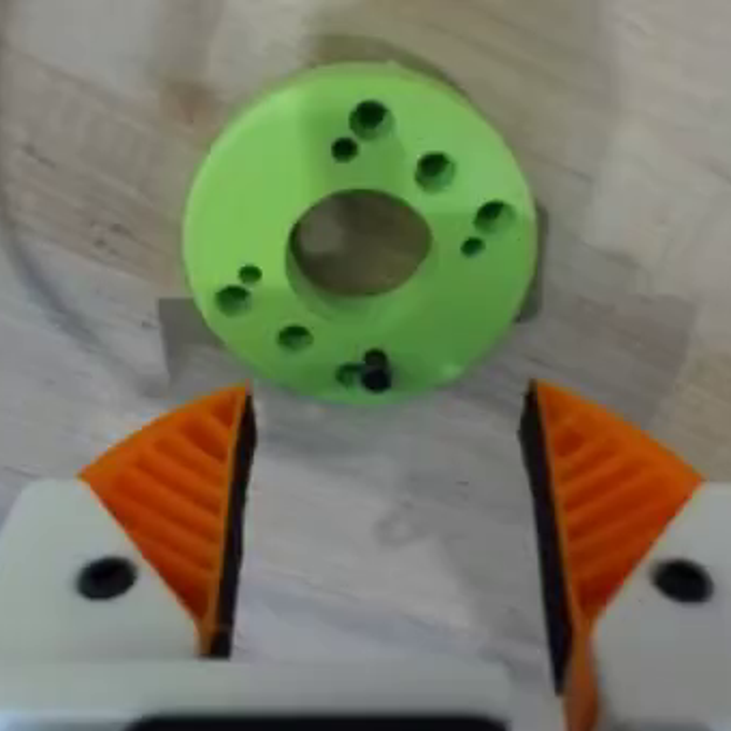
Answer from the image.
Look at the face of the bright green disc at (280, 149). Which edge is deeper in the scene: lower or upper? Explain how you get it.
Normal (right, down, forward): (0.01, 0.52, -0.86)
Result: lower

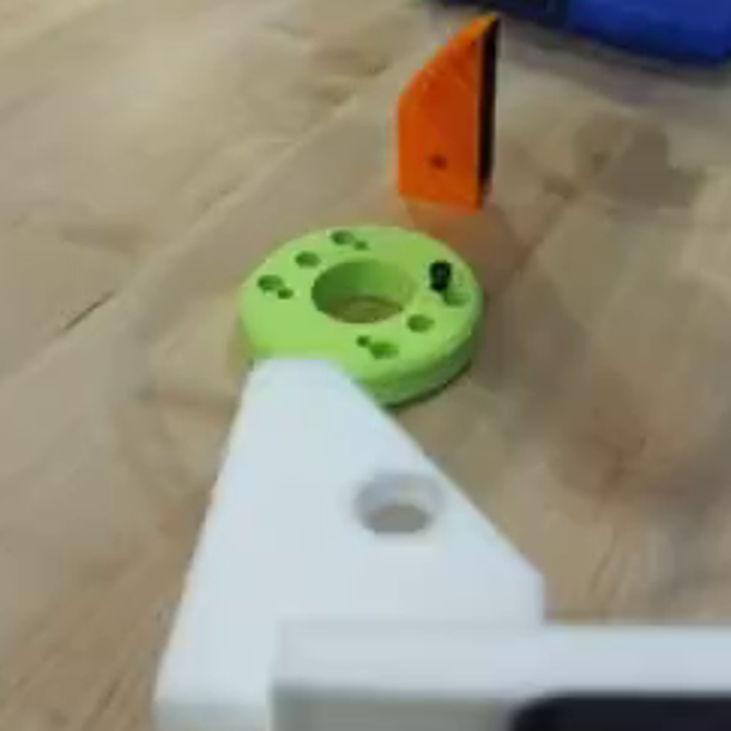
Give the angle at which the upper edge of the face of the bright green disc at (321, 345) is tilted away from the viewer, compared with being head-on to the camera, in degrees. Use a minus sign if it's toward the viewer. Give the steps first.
Normal (right, down, forward): (-0.03, -0.73, -0.68)
Result: 48

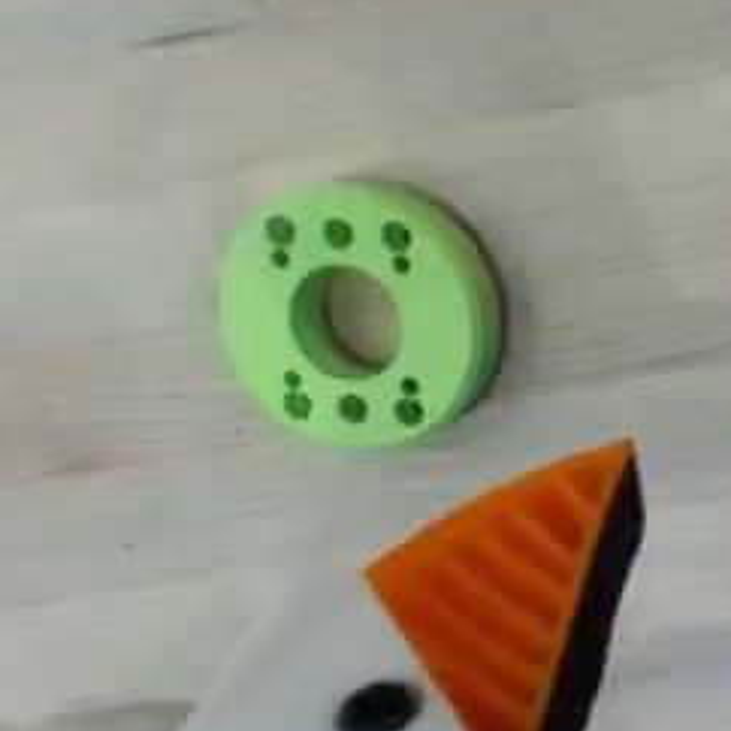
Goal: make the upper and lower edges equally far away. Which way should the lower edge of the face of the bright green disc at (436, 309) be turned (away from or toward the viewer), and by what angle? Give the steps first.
Normal (right, down, forward): (-0.49, 0.20, -0.85)
Result: turn it toward the viewer by 10 degrees

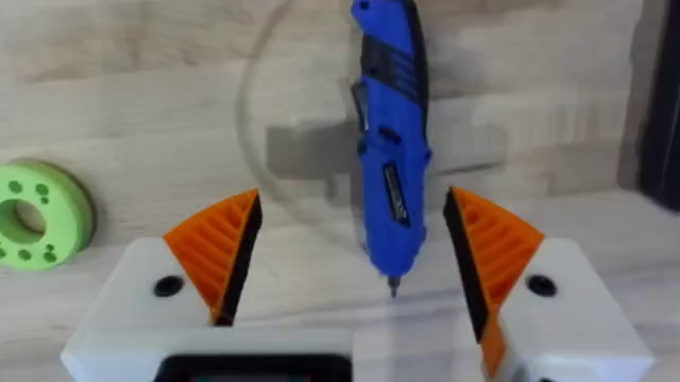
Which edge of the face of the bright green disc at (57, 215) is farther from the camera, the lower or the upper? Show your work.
Normal (right, down, forward): (0.01, 0.31, -0.95)
Result: lower

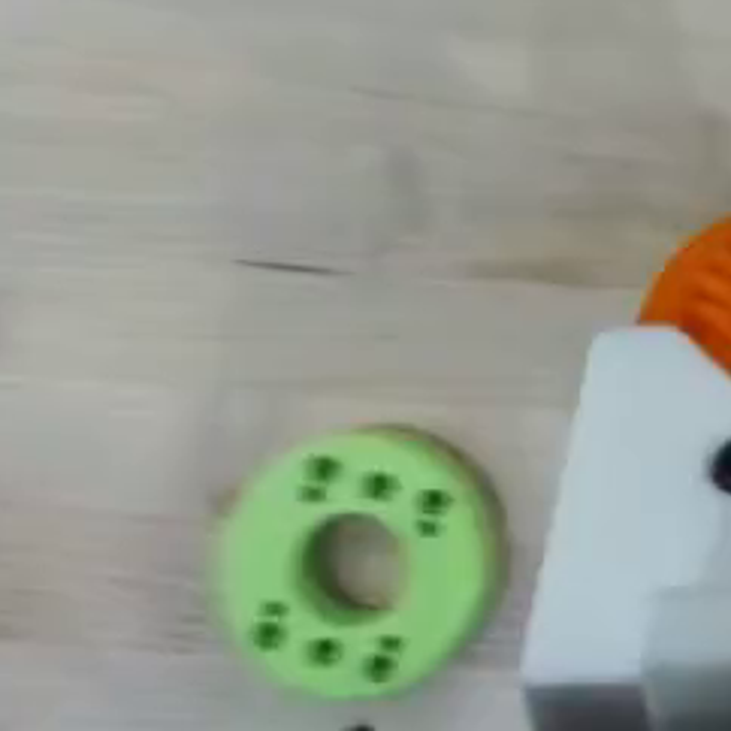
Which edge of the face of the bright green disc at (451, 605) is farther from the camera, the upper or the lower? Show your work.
Normal (right, down, forward): (-0.36, 0.09, -0.93)
Result: lower

